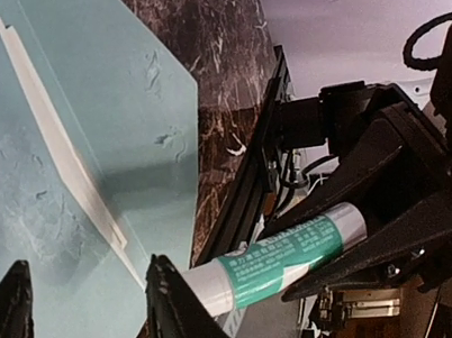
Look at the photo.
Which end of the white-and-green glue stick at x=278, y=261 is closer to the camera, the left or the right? left
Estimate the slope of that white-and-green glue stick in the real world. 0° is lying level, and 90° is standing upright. 46 degrees
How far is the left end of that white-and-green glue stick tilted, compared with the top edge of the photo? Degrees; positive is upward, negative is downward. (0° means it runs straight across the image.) -25
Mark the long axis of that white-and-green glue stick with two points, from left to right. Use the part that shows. x=189, y=297 and x=362, y=216
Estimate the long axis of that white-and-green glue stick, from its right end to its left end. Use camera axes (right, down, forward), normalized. [-0.88, 0.29, -0.37]
